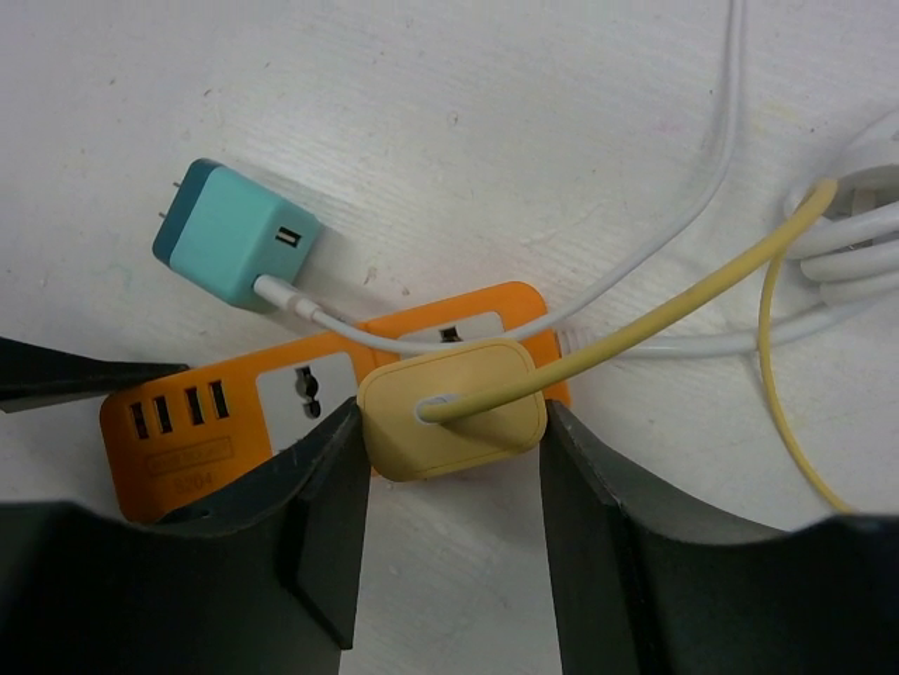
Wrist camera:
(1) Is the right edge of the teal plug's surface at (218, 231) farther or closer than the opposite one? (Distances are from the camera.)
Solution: Closer.
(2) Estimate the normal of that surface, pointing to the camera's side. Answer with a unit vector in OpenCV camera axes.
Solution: (-0.25, -0.07, -0.96)
